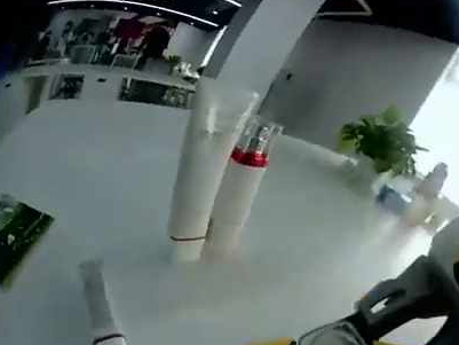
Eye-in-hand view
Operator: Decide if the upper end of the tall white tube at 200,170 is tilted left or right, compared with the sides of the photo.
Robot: right
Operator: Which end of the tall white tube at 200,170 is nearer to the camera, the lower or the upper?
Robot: the upper end
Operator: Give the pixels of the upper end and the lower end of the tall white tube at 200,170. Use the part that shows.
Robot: 231,84 and 182,260
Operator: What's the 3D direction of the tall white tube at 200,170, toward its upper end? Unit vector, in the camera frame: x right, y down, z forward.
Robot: x=0.29, y=-0.90, z=-0.33
